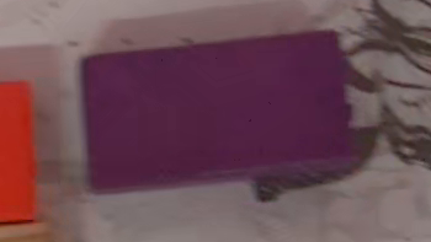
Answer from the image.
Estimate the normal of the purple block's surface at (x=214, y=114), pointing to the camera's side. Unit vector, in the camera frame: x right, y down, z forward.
(0.17, -0.19, -0.97)

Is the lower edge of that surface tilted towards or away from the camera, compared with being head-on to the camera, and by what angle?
12 degrees towards the camera

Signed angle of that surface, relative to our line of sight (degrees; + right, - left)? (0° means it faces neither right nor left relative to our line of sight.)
10

